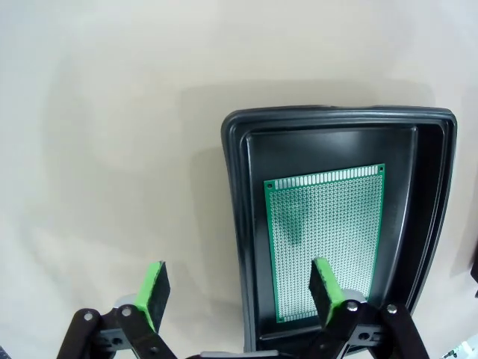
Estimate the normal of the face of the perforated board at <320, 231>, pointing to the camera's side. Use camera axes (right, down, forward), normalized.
(0.06, 0.32, -0.95)

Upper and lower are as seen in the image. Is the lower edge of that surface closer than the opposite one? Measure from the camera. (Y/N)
N

